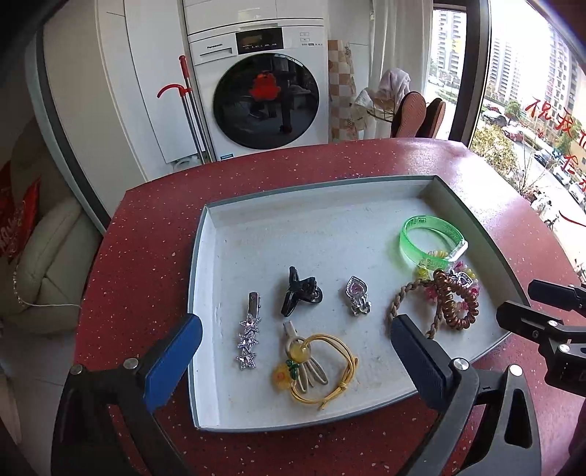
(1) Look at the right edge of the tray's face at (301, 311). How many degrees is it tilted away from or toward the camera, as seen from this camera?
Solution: toward by 3 deg
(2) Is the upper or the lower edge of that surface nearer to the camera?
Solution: lower
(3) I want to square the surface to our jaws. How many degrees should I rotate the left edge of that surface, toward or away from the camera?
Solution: turn it toward the camera by 5 deg
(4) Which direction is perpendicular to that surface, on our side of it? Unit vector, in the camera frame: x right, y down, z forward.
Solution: x=-0.08, y=-0.66, z=-0.75
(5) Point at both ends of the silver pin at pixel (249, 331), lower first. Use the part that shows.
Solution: (242, 370) and (257, 292)
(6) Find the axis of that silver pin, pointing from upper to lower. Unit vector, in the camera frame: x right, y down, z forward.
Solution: x=-0.14, y=0.83, z=-0.54
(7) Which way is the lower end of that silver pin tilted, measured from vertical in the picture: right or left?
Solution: left
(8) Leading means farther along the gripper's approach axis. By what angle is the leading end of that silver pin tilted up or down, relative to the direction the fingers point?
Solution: up by 45 deg
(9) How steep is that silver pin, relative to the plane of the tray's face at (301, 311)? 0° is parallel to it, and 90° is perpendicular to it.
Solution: 8 deg
